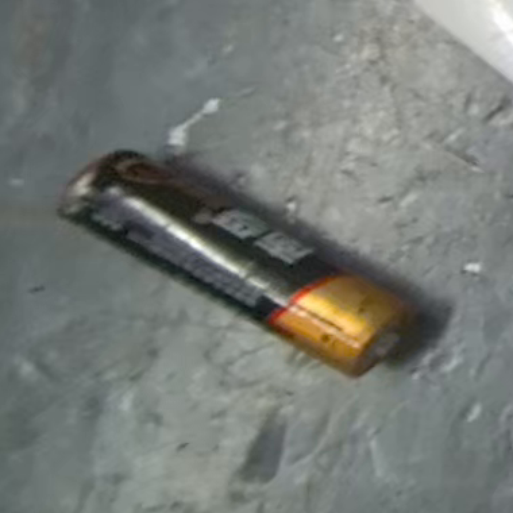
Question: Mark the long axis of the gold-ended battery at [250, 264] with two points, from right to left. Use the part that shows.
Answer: [393, 351] and [87, 166]

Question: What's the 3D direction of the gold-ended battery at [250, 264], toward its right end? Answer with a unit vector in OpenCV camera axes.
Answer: [0.72, 0.58, -0.39]

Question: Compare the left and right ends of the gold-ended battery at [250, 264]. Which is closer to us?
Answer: Right

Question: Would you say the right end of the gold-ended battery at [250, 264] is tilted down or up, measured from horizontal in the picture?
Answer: Down

